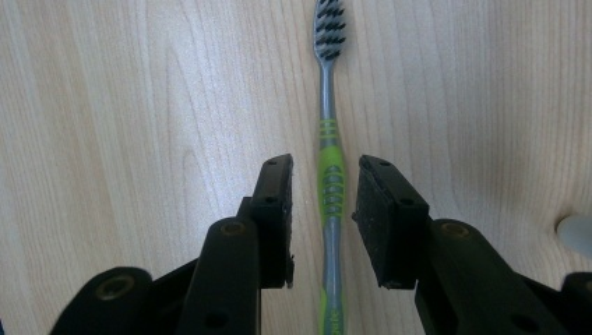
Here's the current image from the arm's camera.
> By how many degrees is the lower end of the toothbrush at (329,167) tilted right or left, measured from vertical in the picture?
right by 1 degree
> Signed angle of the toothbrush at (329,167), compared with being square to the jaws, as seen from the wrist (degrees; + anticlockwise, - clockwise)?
2
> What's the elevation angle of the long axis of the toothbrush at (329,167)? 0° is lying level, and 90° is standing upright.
3 degrees
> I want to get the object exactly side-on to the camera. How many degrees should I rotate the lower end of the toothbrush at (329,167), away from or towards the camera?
turn it towards the camera by 6 degrees
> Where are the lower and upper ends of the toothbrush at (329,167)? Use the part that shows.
(333,334) and (325,0)
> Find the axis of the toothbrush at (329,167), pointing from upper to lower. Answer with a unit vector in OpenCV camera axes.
[0.03, 1.00, 0.07]
